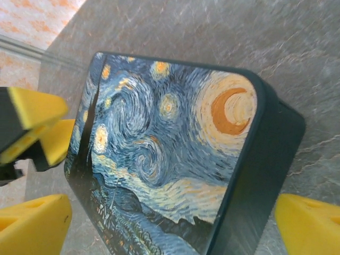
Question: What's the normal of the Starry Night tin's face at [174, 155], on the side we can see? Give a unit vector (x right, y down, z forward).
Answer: x=-0.71, y=-0.12, z=-0.70

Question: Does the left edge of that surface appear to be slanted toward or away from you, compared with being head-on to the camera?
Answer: away from me

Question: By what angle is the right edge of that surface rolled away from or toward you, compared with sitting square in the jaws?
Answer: toward me by 44°

